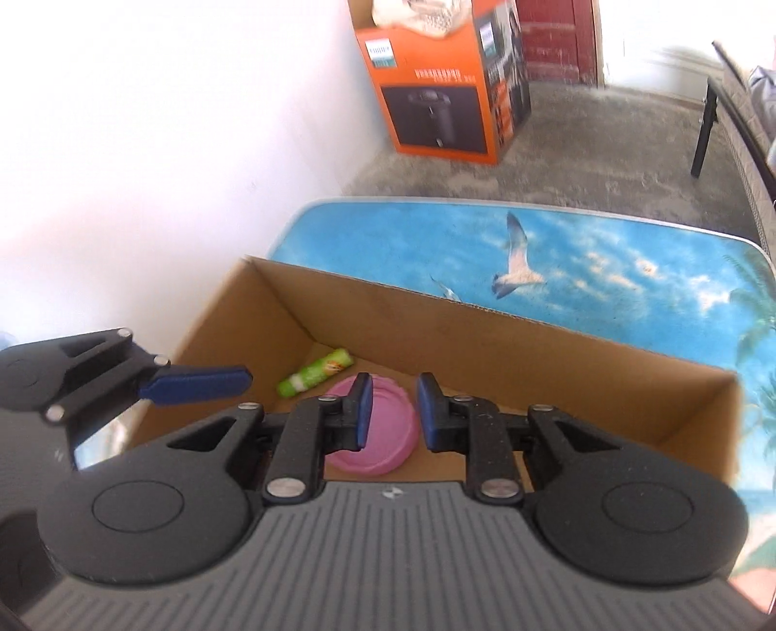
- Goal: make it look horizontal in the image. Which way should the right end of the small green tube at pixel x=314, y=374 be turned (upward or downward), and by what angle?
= Turn it 30° downward.
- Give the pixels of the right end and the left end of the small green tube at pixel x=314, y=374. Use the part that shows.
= x=350, y=352 and x=278, y=394
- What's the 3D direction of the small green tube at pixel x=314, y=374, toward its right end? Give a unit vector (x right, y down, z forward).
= [0.86, -0.52, 0.01]
